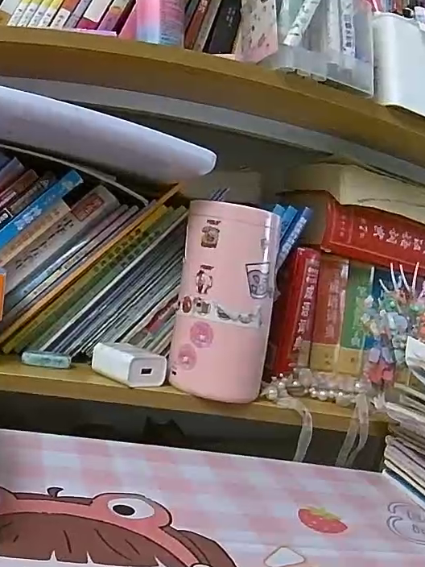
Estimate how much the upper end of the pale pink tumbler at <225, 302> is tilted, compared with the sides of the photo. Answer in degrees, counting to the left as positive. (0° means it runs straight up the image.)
-6
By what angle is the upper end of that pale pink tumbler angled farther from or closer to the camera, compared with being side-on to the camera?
Closer to the camera by 2 deg.
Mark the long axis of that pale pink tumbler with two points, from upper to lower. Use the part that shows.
<233, 203> and <211, 400>
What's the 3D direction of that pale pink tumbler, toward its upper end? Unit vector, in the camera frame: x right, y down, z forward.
(0.13, -0.99, -0.01)
